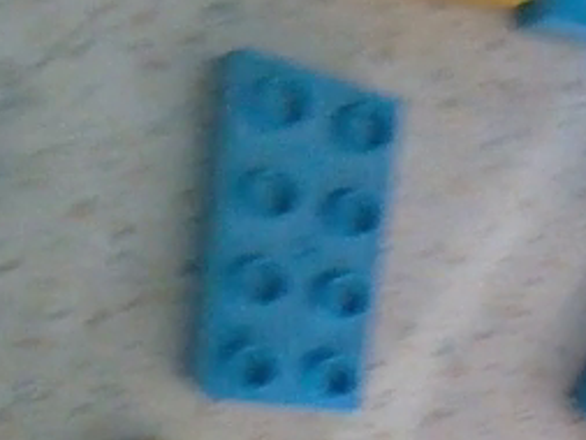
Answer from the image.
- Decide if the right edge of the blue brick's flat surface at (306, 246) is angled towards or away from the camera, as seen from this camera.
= away
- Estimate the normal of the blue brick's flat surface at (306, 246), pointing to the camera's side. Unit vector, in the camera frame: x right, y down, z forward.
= x=0.26, y=-0.01, z=-0.97
